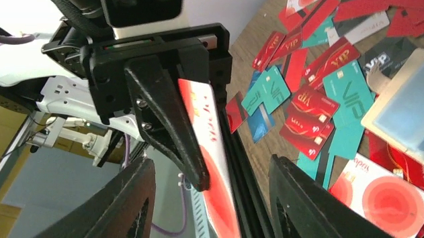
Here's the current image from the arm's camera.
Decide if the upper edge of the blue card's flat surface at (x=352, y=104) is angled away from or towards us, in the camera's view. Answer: Away.
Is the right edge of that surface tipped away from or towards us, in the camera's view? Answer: Towards.
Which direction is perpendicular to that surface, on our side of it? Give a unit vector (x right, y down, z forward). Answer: [-0.81, -0.37, -0.46]
